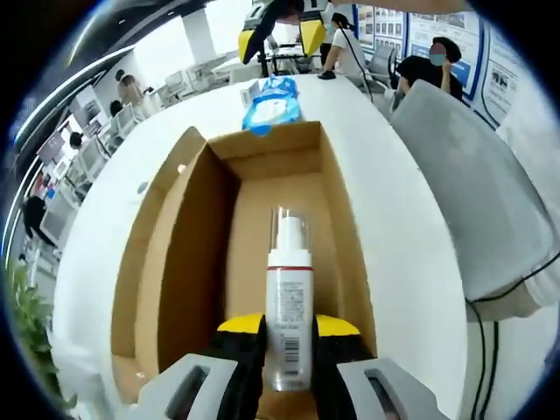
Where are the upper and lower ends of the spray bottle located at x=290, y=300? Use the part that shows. x=290, y=207 and x=289, y=391
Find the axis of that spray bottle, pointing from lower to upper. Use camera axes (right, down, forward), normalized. (0.03, -0.87, 0.49)
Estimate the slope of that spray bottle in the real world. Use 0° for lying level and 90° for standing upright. 6°.
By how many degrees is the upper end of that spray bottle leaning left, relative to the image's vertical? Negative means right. 0
